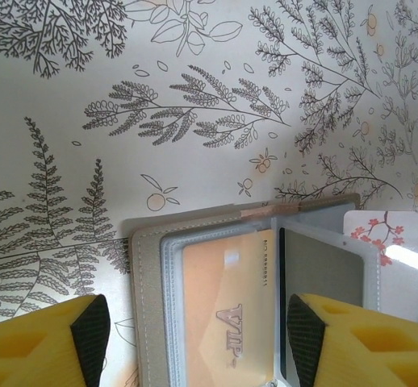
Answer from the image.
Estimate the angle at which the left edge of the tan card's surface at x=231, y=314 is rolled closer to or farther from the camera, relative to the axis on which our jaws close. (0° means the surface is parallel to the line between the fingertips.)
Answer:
30° closer.
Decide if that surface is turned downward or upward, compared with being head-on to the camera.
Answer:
Down.
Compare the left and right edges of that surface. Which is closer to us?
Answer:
Left.
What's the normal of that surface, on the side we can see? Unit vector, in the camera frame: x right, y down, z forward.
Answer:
[0.54, 0.10, -0.83]
